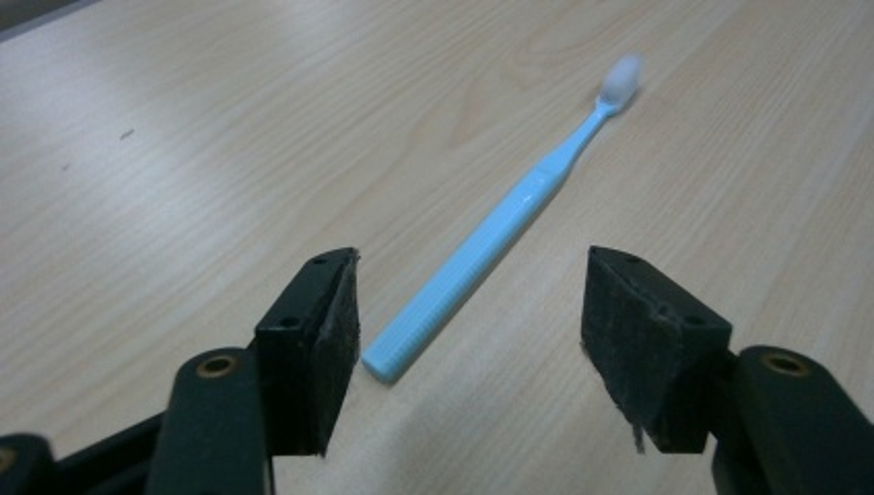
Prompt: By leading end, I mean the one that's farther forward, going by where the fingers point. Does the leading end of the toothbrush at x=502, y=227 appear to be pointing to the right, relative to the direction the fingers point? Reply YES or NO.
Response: YES

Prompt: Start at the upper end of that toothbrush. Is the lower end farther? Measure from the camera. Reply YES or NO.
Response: NO

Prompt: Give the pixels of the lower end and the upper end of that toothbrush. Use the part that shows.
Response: x=373, y=375 and x=646, y=63

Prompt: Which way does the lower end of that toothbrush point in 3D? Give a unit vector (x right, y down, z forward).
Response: (-0.63, 0.67, -0.40)

